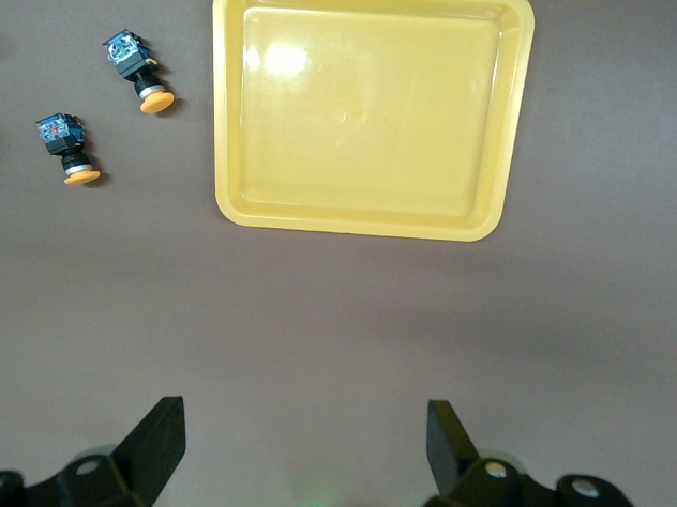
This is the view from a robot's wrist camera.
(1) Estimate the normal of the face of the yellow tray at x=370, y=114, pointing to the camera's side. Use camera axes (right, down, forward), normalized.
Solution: x=-0.03, y=0.26, z=-0.97
